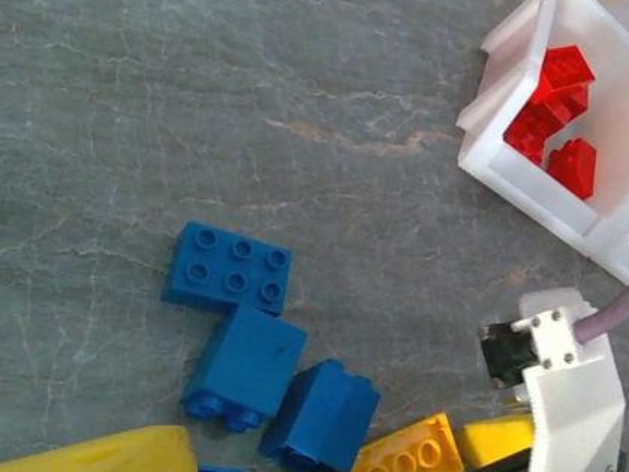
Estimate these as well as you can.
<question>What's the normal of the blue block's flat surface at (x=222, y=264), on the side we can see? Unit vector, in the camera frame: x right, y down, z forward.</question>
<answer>(0.43, -0.33, -0.84)</answer>
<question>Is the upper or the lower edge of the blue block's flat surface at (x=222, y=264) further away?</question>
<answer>the upper edge</answer>
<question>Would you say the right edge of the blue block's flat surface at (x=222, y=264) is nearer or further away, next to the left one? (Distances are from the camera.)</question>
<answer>further away</answer>
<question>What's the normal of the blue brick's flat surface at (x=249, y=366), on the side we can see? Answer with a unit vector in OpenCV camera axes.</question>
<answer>(0.42, -0.36, -0.83)</answer>
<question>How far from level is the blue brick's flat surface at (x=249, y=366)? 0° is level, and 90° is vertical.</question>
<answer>0°</answer>
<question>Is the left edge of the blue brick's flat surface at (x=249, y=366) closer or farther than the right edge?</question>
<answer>closer</answer>
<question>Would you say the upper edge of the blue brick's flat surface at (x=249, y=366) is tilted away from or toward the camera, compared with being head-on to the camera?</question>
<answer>away from the camera</answer>
